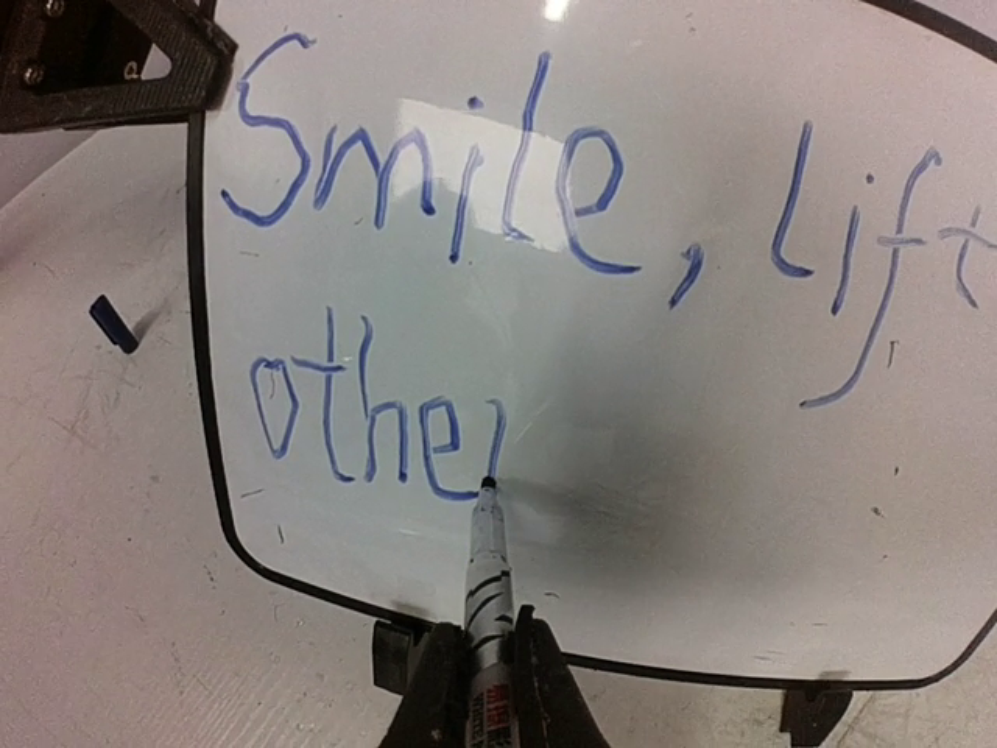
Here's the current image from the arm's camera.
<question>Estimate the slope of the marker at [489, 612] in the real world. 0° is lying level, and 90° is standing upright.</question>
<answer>37 degrees</answer>
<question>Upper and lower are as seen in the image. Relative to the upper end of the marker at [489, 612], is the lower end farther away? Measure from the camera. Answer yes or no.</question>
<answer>no</answer>
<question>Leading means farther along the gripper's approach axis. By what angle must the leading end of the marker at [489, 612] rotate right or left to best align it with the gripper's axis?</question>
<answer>0 degrees</answer>
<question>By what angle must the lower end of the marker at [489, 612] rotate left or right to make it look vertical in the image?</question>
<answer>0 degrees</answer>
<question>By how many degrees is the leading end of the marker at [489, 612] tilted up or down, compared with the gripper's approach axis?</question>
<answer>down by 8 degrees</answer>
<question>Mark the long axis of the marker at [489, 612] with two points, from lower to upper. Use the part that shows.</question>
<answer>[490, 747] and [489, 477]</answer>
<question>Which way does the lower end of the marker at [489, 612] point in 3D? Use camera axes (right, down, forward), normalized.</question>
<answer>(0.02, 0.30, -0.95)</answer>
